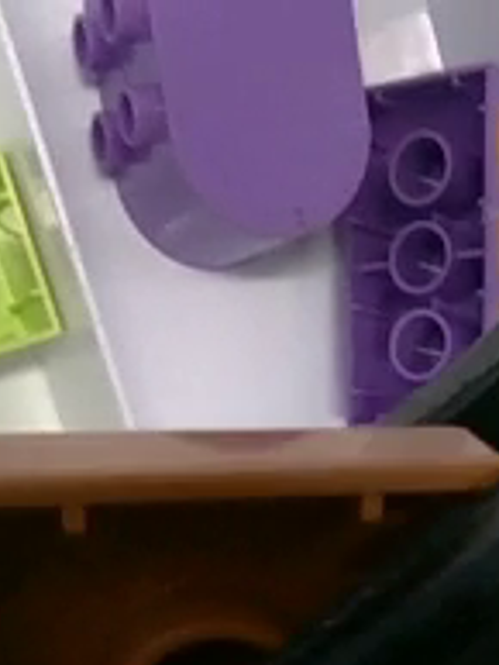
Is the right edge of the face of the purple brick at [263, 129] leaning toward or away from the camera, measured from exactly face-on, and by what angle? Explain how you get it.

Normal (right, down, forward): [0.39, -0.13, -0.91]
Result: Away by 24°.

